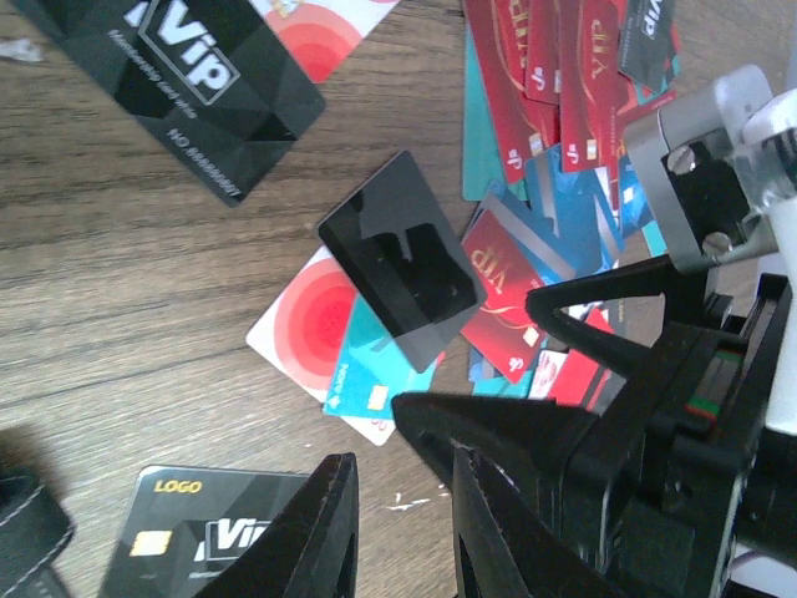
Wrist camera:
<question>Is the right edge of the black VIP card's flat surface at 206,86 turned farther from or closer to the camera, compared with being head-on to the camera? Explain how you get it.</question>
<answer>Normal (right, down, forward): (0.60, 0.18, -0.78)
Result: farther</answer>
